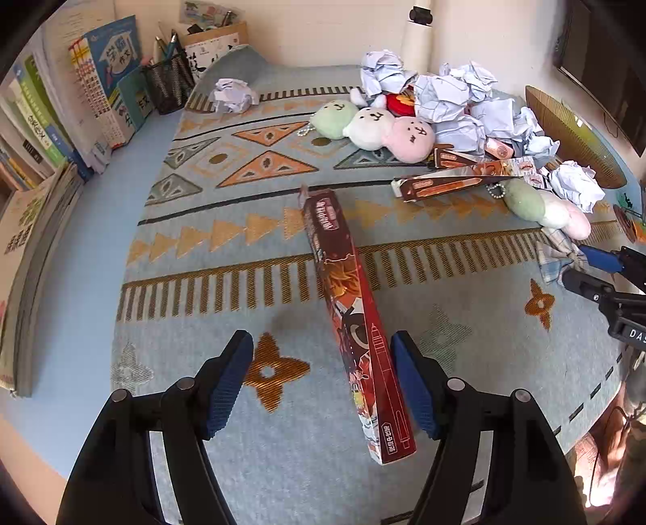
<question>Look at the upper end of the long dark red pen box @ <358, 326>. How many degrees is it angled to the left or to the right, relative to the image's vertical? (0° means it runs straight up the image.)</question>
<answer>To the left by 16°.</answer>
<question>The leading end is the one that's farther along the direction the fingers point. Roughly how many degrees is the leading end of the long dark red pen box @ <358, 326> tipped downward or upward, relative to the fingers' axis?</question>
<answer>Upward by 42°.</answer>
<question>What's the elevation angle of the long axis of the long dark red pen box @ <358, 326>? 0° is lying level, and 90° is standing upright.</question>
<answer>5°.</answer>
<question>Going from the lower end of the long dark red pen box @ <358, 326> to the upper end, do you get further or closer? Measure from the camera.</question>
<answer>Further.</answer>
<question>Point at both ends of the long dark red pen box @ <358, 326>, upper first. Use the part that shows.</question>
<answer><316, 191> and <395, 461></answer>
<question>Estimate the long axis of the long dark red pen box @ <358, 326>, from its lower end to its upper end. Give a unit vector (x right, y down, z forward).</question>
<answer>[-0.22, -0.81, 0.54]</answer>
